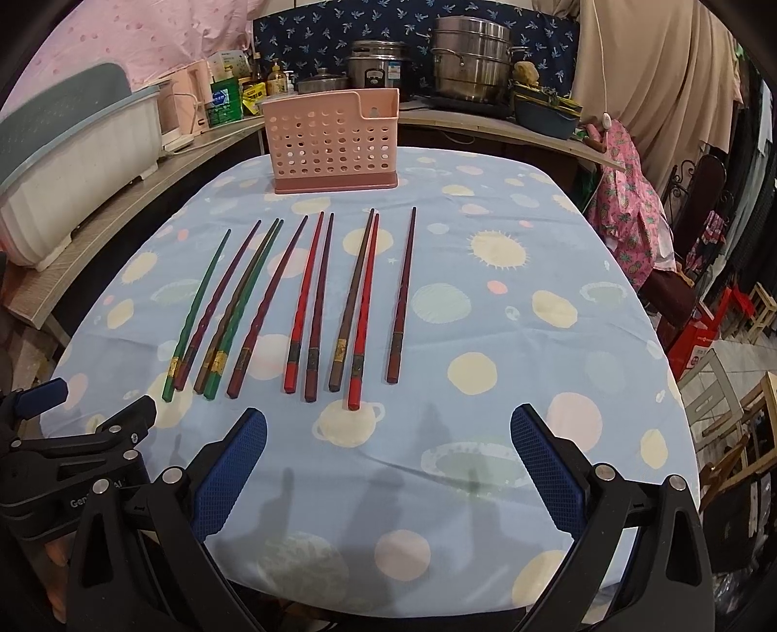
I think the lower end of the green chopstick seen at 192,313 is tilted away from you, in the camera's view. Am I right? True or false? false
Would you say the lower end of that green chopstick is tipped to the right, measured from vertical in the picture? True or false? false
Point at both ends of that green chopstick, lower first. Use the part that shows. 164,401 and 230,229
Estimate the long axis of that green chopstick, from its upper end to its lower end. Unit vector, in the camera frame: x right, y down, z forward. [0.14, 0.72, -0.68]
